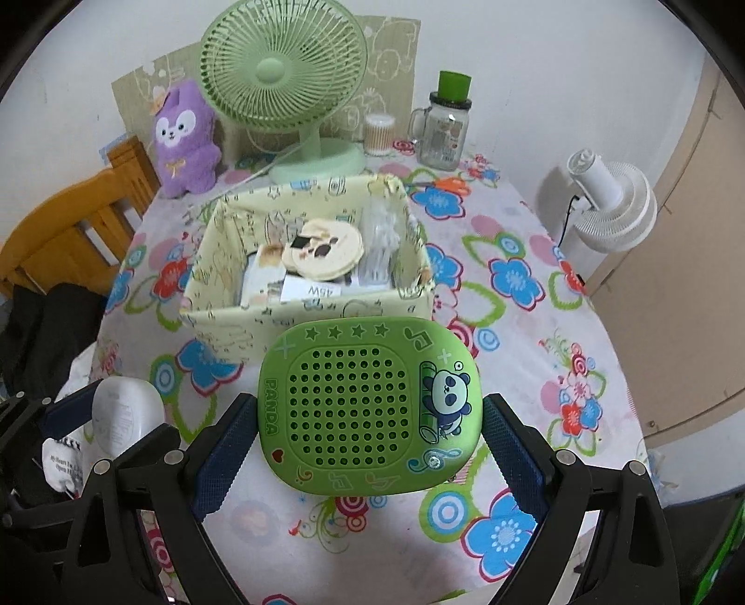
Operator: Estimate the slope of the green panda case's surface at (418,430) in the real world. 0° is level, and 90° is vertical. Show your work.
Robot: Normal (right, down, forward): x=0.00, y=-0.37, z=-0.93
Up: x=0.03, y=-0.55, z=-0.83
Result: 12 degrees
